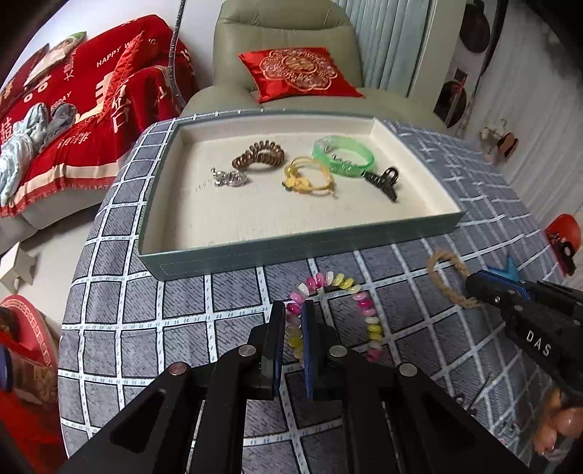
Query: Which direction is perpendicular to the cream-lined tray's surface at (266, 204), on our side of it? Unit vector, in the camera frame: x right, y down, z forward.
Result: x=0.08, y=-0.61, z=-0.79
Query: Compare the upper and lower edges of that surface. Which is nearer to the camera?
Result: lower
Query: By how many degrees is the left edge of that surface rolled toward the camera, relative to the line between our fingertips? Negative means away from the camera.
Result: 5
